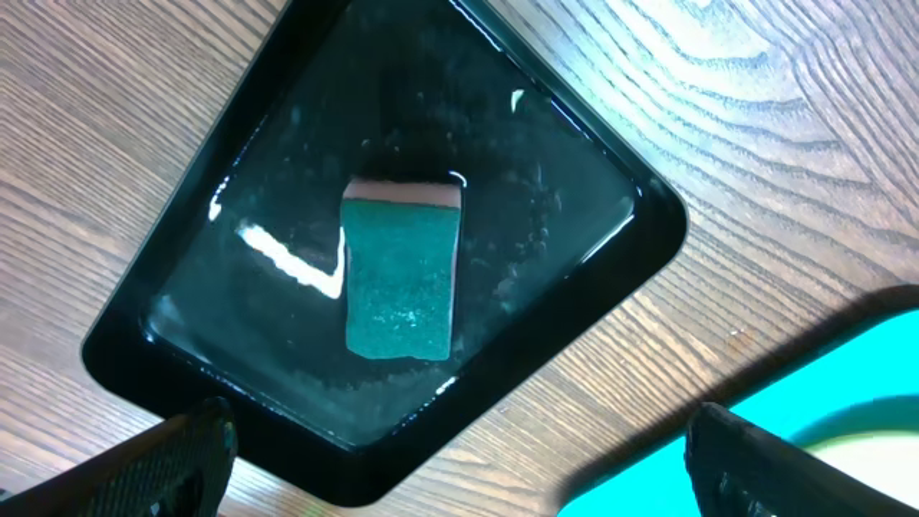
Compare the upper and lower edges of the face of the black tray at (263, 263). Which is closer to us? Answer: upper
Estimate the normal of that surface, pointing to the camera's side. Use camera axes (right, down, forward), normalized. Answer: x=-0.01, y=0.46, z=-0.89
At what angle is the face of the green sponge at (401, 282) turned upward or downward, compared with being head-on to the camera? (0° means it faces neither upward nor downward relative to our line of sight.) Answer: 31° down
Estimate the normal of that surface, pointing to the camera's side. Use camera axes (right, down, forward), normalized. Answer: x=0.02, y=0.47, z=-0.88
